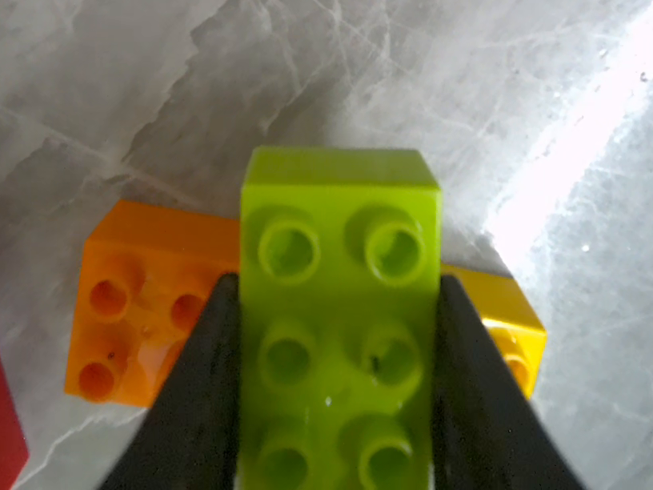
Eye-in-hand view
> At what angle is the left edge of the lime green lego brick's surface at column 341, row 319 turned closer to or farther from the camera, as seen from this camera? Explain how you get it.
Normal (right, down, forward): [0.00, 0.32, -0.95]
Result: 2 deg closer
